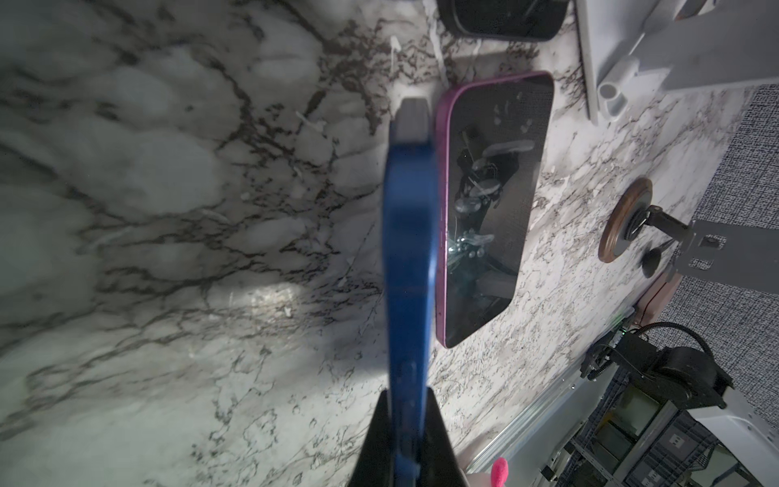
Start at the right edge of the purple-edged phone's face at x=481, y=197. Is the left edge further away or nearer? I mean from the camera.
Nearer.
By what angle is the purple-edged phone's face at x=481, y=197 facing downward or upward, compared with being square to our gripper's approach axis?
4° down.
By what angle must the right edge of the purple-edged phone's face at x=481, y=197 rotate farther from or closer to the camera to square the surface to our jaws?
Turn it 33° closer to the camera.
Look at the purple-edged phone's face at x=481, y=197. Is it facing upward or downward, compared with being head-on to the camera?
Down.
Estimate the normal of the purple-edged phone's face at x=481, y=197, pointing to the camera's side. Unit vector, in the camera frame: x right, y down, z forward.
(0.53, 0.41, -0.74)
